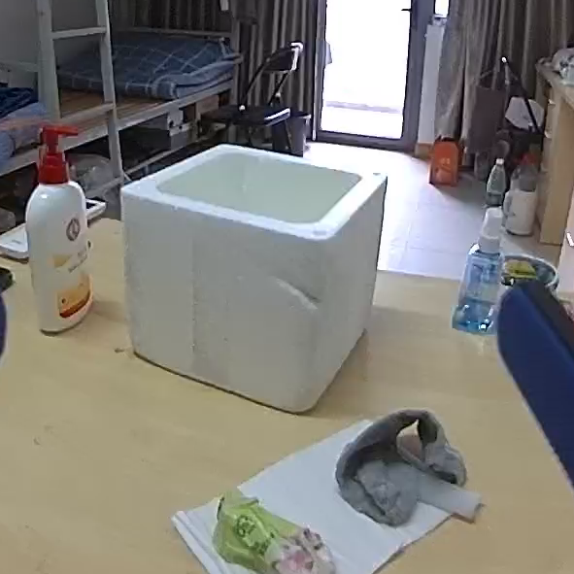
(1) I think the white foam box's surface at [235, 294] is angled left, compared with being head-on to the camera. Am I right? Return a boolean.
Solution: true
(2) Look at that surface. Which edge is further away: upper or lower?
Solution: the lower edge
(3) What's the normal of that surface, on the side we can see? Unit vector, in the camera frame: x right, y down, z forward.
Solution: x=-0.39, y=0.42, z=-0.82
